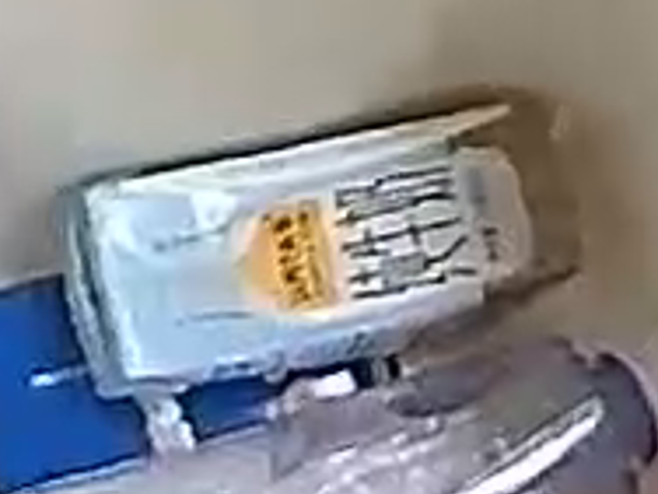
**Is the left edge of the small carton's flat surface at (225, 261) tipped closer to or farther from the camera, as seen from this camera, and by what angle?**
closer to the camera by 4 deg

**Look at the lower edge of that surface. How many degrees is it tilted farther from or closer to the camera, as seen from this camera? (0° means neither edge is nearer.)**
closer to the camera by 7 deg

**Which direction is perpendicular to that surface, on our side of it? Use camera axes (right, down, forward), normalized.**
(0.11, -0.13, -0.99)

